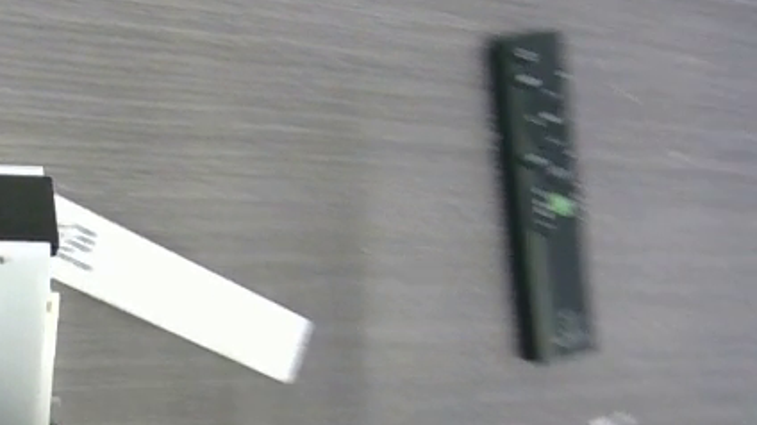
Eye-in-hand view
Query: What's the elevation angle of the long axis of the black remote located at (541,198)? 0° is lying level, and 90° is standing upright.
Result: 0 degrees
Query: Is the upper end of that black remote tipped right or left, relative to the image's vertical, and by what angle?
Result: 6 degrees left
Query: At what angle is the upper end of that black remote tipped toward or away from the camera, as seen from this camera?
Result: 1 degree toward
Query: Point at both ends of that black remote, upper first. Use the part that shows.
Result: (523,30) and (558,361)
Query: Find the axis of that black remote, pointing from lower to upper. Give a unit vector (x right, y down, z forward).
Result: x=-0.15, y=-0.99, z=0.00
